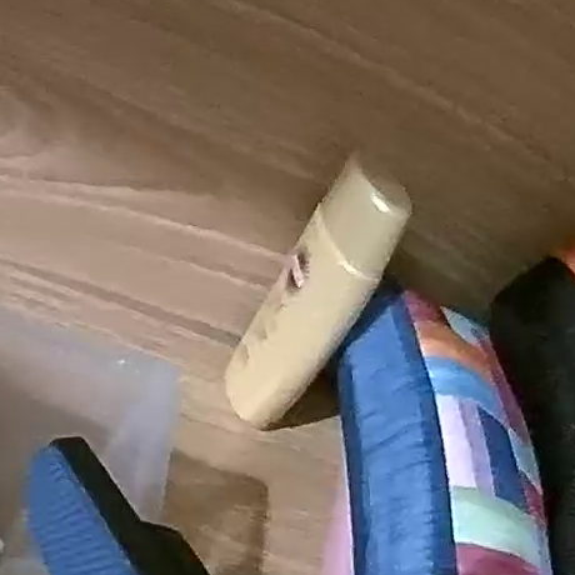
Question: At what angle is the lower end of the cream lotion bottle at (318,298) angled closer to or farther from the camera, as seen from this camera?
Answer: 29° farther from the camera

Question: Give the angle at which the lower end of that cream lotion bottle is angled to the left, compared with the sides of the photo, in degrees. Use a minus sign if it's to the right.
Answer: 32

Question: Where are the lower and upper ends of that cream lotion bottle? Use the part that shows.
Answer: (238,414) and (388,177)

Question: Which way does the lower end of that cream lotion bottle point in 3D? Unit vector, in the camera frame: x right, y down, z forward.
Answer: (-0.48, 0.73, 0.49)

